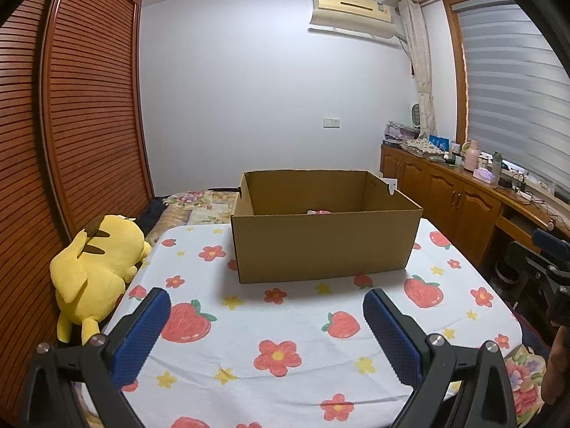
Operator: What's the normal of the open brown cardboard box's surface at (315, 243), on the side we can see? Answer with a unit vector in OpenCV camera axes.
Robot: [0.10, 0.47, -0.88]
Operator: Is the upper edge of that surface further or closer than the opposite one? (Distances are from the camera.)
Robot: Closer.
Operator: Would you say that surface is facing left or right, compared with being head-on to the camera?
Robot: Right.
